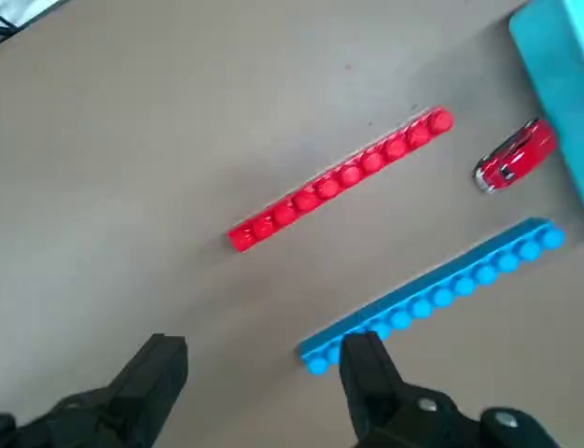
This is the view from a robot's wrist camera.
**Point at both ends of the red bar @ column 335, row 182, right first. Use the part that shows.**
column 450, row 112 and column 232, row 245

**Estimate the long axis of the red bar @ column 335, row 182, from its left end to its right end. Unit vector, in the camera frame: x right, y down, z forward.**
x=0.86, y=-0.52, z=-0.05

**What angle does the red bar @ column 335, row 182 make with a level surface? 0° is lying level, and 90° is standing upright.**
1°

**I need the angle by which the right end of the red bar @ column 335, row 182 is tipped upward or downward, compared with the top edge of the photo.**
31° up

